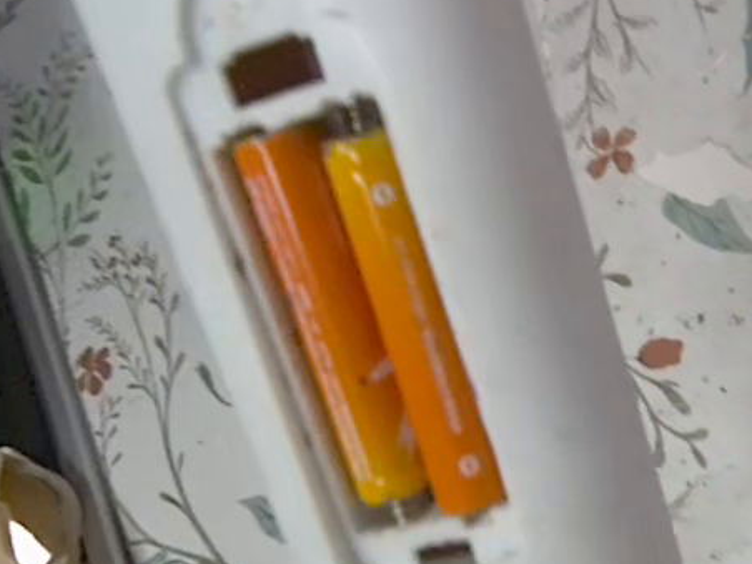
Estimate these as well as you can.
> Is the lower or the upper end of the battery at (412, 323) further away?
lower
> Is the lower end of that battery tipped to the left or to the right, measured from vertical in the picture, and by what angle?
19° right
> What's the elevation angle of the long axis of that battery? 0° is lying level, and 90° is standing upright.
37°
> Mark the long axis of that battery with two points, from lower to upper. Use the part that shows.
(477, 515) and (343, 121)
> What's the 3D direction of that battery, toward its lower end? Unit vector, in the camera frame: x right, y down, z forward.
x=0.33, y=0.94, z=0.10
